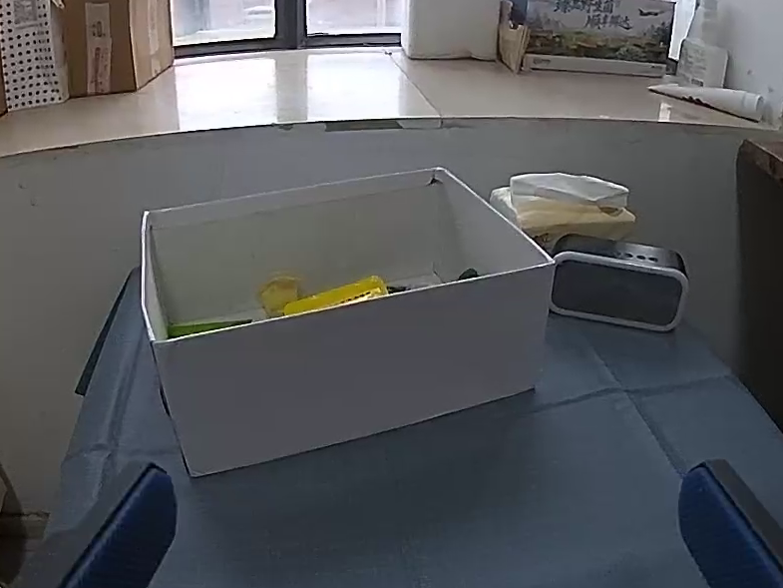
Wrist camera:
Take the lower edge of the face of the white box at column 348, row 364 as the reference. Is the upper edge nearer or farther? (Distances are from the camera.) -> Nearer
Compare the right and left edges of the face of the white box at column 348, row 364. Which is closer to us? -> Left
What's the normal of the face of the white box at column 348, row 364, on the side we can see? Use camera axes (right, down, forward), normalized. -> x=0.36, y=0.50, z=-0.79
